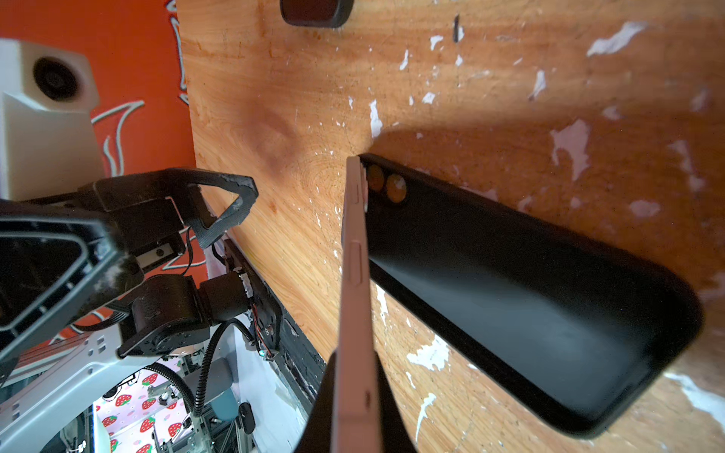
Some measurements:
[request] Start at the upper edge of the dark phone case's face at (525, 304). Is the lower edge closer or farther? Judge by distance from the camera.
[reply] farther
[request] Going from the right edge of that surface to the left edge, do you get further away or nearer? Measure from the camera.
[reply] further away
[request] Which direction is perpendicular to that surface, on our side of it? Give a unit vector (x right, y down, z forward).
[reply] (-0.73, 0.22, -0.65)
